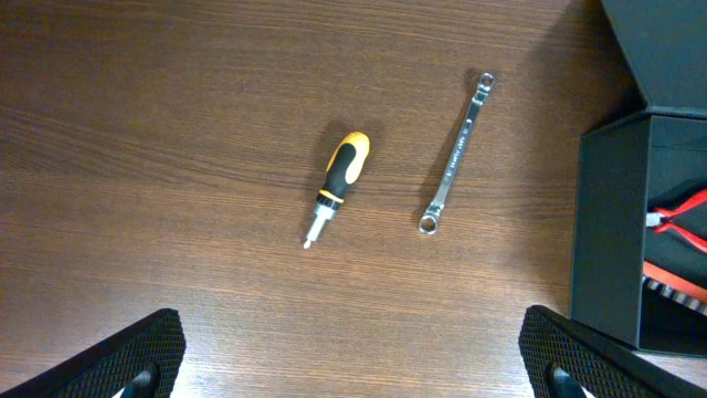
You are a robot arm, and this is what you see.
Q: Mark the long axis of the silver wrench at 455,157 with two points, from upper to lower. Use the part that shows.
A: 488,73 and 425,234
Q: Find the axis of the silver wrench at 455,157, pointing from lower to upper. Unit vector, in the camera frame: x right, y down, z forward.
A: [0.38, -0.92, 0.08]
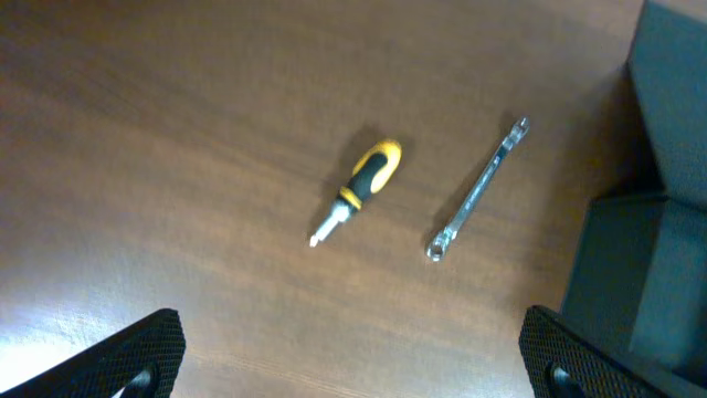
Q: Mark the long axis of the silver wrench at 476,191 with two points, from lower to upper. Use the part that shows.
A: 431,259 and 525,117
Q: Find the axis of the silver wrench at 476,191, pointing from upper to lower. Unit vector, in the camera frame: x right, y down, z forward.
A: [-0.58, 0.80, -0.16]
